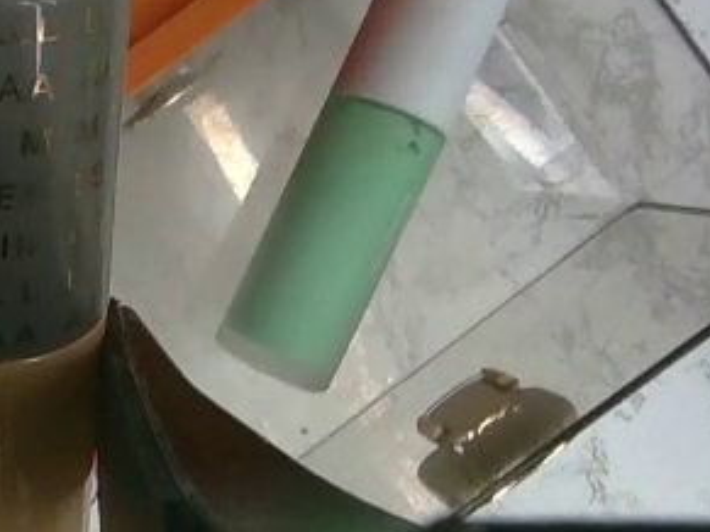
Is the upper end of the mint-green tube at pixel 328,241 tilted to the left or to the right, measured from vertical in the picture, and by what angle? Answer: to the right by 25°
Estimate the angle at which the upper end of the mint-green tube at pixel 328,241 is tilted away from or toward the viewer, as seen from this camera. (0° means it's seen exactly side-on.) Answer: away from the viewer by 1°
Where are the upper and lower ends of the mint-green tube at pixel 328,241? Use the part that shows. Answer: 390,106 and 266,371
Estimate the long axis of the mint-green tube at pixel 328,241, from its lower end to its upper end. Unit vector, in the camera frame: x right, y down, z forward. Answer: [0.41, -0.91, 0.00]
